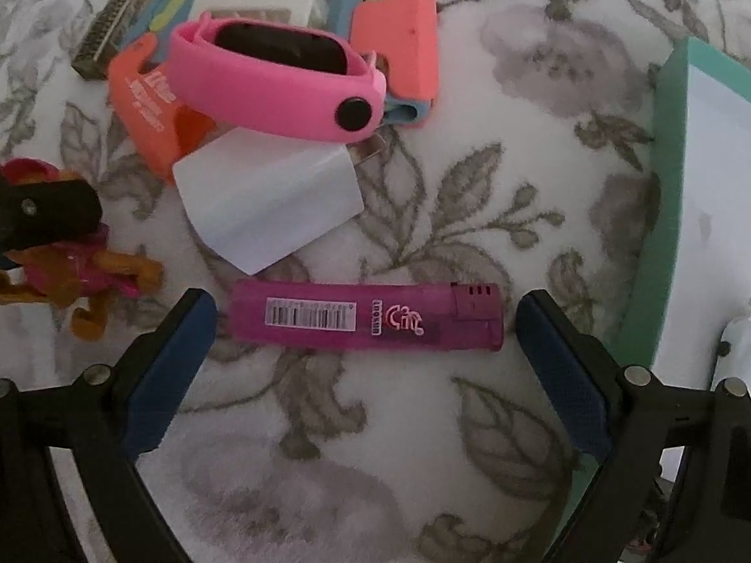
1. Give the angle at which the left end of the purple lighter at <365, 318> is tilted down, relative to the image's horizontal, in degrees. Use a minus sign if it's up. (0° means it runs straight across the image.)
-1
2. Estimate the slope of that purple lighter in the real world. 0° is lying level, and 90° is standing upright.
3°
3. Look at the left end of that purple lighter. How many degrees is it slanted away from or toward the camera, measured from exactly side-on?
away from the camera by 3°
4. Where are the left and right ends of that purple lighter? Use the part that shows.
<225, 309> and <505, 315>
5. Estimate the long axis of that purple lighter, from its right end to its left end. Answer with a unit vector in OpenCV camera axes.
[-1.00, -0.01, 0.02]
